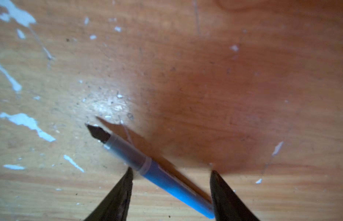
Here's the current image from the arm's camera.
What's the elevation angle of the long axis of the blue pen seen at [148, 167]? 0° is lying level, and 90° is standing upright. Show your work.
Ends: left [87, 124]; right [214, 215]
Axis, right to left (right, down, forward): [-0.70, -0.64, -0.31]
Up: [0.00, 0.46, -0.89]
Result: 1°
